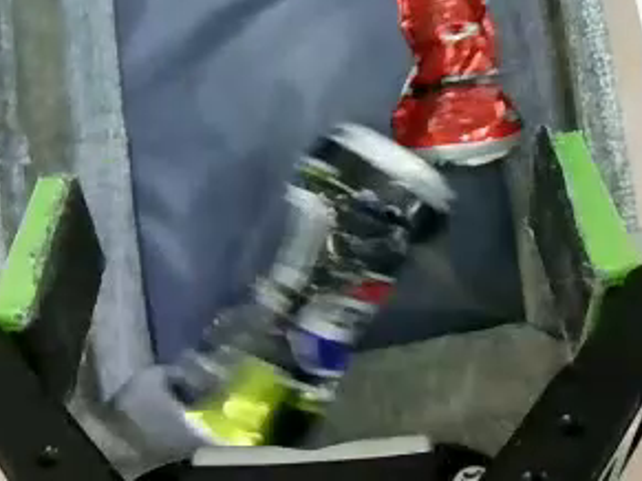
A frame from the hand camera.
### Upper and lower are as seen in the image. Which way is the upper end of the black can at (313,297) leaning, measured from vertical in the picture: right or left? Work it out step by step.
Ends: upper (395,133); lower (226,457)
Result: Right

